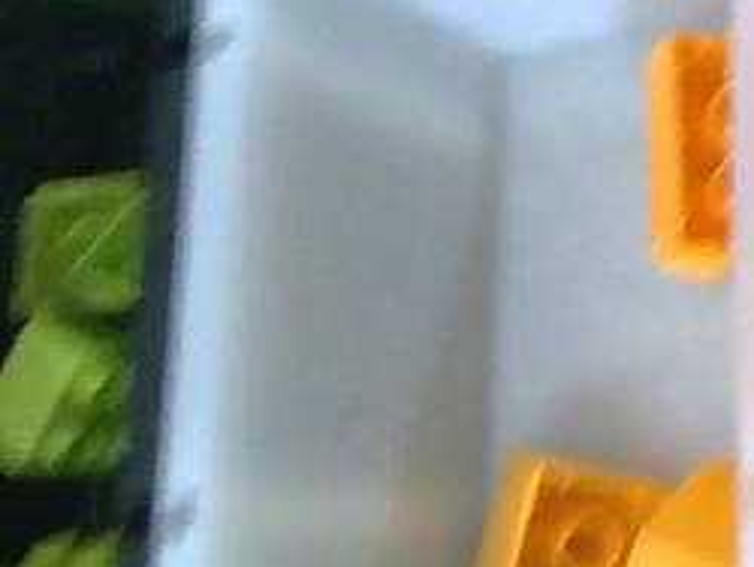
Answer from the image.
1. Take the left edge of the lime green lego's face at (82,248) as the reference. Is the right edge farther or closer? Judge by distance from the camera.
closer
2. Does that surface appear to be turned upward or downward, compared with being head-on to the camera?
up
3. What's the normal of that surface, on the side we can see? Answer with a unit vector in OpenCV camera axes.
x=-0.57, y=-0.15, z=-0.81
